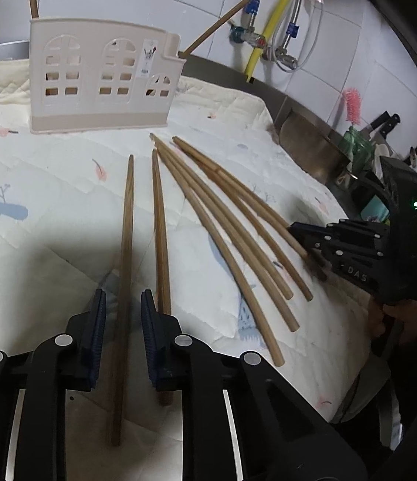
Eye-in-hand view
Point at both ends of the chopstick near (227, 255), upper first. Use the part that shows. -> (158, 151) and (280, 366)
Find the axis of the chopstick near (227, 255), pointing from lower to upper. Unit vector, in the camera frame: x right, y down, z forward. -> (-0.47, -0.78, 0.41)
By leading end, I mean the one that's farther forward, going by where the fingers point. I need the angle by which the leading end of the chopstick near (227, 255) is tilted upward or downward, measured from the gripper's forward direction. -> Upward by 39 deg
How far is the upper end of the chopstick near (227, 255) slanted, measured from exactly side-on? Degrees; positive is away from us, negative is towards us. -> 25
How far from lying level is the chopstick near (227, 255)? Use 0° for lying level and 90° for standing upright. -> 1 deg
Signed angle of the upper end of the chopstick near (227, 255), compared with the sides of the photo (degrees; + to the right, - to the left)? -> -29
